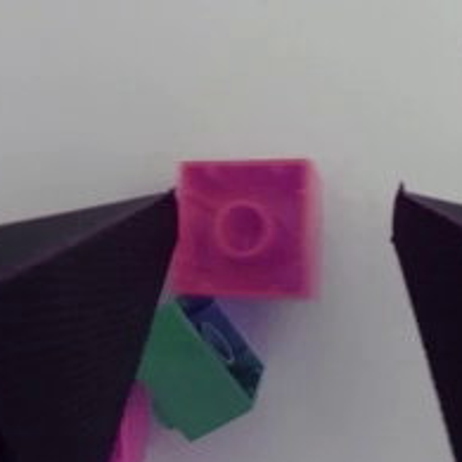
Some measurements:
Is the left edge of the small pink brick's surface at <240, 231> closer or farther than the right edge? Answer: farther
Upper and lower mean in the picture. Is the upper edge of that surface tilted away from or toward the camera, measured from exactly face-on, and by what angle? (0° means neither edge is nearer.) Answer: 1 degree toward
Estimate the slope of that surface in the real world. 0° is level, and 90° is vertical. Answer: 4 degrees
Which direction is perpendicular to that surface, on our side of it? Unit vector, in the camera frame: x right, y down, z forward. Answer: (-0.20, 0.02, -0.98)
